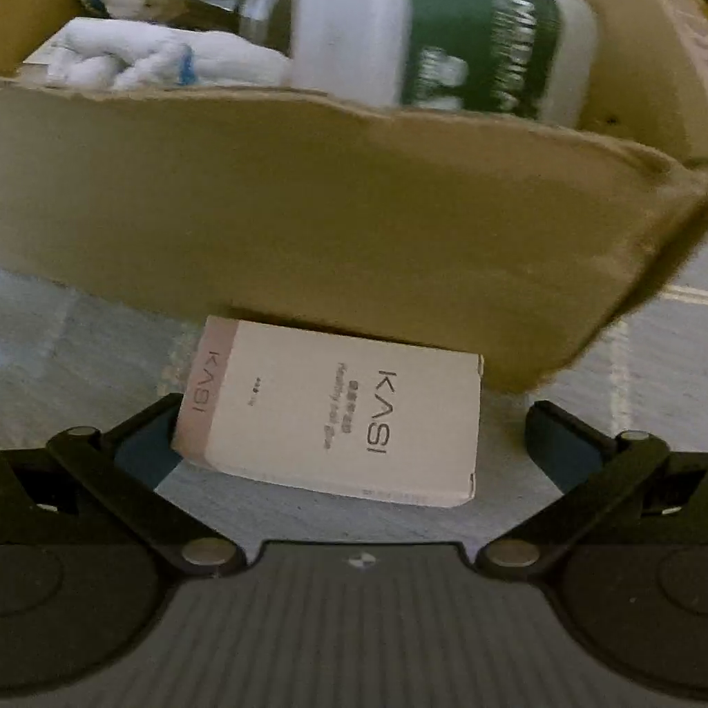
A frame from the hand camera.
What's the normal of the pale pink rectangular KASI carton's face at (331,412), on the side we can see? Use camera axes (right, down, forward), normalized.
[-0.01, -0.35, -0.94]
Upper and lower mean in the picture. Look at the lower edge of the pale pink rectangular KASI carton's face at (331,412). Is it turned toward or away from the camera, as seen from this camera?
toward
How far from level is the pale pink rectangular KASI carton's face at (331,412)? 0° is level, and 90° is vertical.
4°
